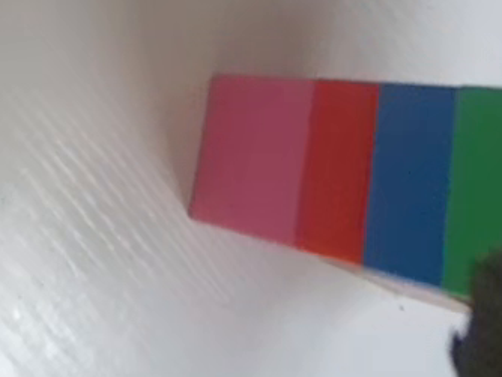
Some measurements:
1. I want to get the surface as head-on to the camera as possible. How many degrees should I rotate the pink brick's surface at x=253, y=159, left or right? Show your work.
Normal (right, down, forward): (-0.81, -0.12, -0.58)
Result: turn it 54° right
